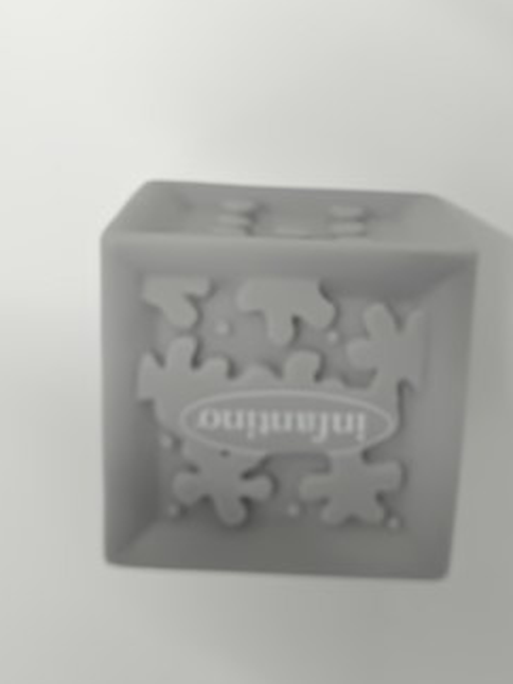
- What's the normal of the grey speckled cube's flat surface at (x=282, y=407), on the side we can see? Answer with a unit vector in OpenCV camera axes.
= [-0.02, 0.29, -0.96]
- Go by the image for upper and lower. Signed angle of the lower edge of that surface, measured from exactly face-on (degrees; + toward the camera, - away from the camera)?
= -20
